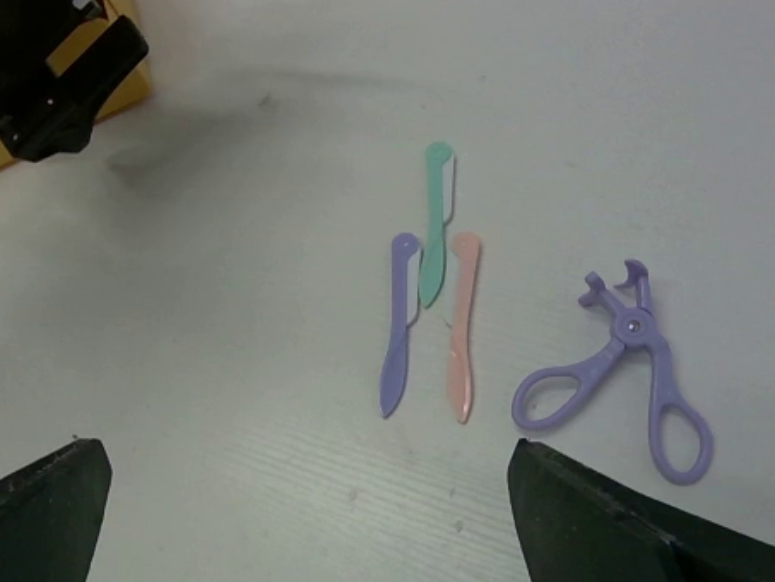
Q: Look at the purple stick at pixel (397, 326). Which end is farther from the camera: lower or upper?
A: The upper end.
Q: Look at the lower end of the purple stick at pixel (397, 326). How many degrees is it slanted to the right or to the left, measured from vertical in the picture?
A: To the left by 3 degrees.
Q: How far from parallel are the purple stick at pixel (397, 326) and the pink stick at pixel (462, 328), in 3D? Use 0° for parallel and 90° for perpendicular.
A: 3 degrees.
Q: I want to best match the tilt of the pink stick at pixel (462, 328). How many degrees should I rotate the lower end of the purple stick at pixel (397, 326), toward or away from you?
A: Turn it away from me by 1 degree.
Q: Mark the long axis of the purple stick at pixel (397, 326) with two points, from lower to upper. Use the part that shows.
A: (392, 419) and (402, 233)
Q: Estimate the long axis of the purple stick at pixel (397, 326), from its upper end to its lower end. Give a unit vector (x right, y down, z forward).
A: (-0.05, 0.88, -0.47)
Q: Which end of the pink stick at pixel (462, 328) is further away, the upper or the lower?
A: The upper end.
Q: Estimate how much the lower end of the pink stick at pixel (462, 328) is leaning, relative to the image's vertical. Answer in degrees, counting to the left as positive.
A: 4
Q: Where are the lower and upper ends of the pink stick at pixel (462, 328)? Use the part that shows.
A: (455, 421) and (469, 233)
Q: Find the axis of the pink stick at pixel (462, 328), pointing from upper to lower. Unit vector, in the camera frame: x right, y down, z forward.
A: (-0.10, 0.89, -0.44)
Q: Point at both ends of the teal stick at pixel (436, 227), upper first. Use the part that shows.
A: (444, 142) and (429, 307)
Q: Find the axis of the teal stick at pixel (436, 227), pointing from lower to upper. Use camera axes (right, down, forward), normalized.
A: (0.10, -0.87, 0.48)
